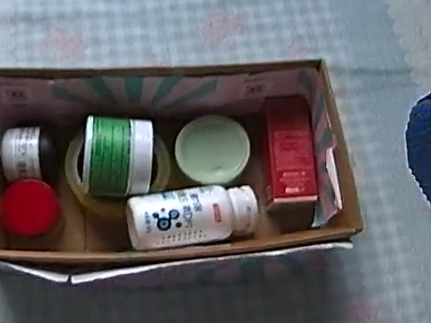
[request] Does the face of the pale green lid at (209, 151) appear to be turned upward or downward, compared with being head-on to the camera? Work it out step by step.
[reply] Normal (right, down, forward): (0.03, -0.29, -0.96)
Result: upward
